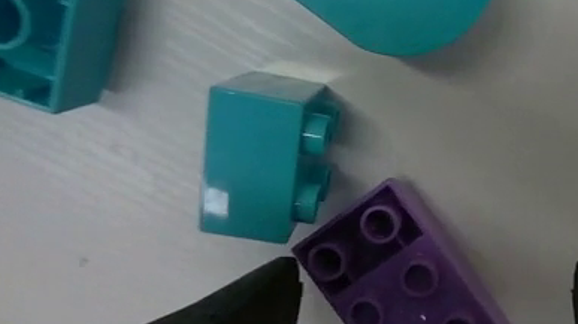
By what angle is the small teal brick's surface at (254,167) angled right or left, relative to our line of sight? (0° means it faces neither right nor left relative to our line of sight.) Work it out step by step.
Normal (right, down, forward): (-0.22, 0.23, -0.95)
Result: 16 deg left
